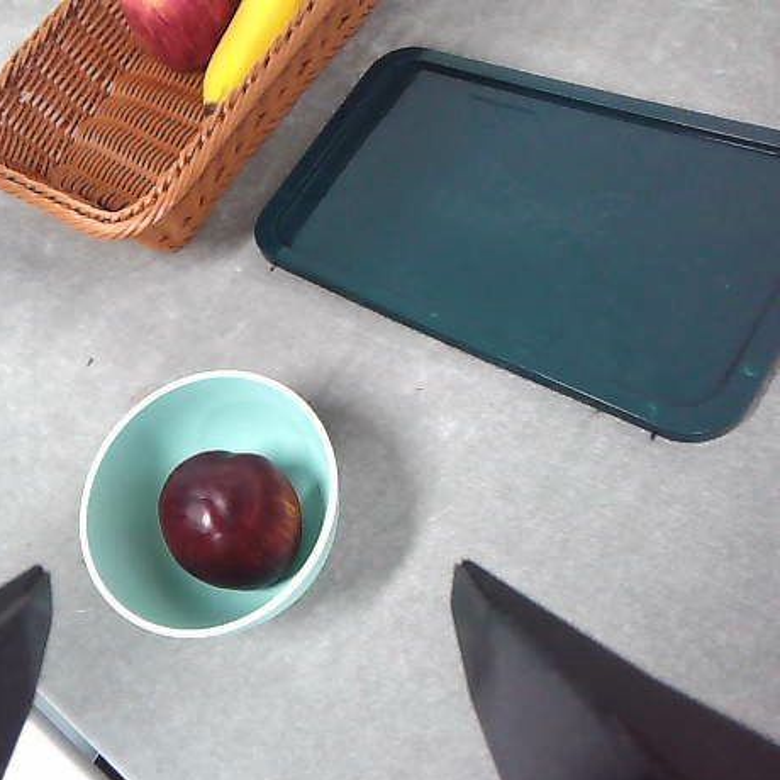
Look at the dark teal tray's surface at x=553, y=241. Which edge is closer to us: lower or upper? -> The lower edge.
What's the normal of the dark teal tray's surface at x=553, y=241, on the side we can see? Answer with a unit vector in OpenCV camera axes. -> (-0.18, -0.44, -0.88)
